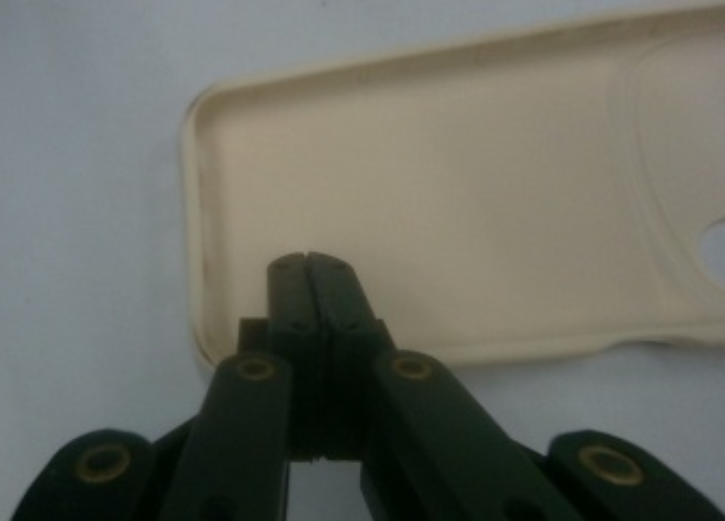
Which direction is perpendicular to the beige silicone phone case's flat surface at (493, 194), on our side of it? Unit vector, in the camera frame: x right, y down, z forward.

(0.05, -0.22, -0.97)

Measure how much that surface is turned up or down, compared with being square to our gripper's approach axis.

Up by 31°.

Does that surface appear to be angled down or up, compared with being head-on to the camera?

Up.

